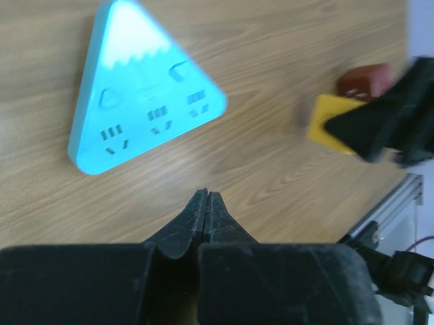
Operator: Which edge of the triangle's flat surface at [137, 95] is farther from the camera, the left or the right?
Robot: right
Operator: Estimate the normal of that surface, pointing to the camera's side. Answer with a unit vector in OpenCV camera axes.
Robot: (0.62, 0.31, -0.72)
